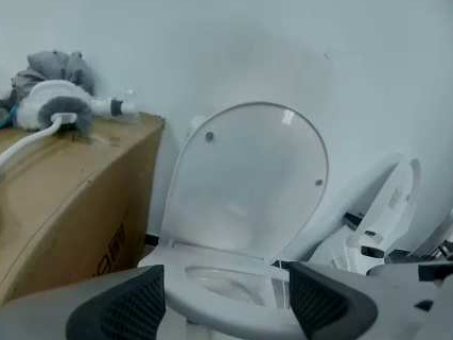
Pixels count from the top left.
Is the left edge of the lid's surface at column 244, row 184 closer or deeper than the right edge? closer
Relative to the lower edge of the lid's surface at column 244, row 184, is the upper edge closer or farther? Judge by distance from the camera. closer
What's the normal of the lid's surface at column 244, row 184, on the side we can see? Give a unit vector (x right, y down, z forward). x=0.08, y=0.36, z=-0.93
